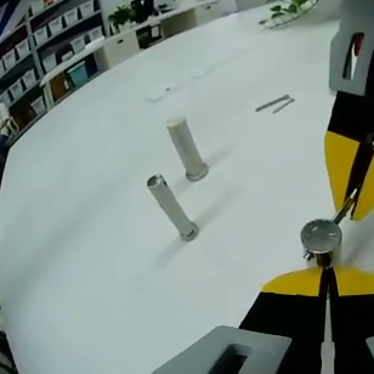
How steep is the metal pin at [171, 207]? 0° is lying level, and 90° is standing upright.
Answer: 89°
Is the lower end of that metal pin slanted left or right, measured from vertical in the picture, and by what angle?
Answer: 35° right
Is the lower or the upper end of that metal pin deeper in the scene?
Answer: the lower end
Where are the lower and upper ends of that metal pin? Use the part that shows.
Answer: [194, 238] and [151, 176]
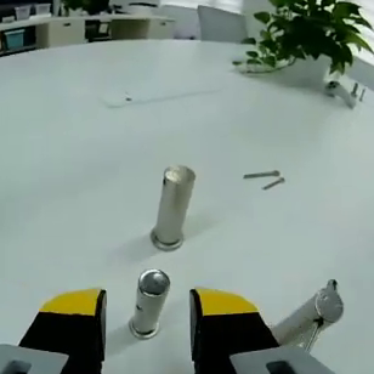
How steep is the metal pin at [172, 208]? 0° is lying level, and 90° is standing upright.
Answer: 87°
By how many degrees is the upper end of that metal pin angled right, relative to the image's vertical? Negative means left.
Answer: 12
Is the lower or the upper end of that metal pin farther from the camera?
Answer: the lower end
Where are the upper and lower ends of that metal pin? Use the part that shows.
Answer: [181, 165] and [163, 249]
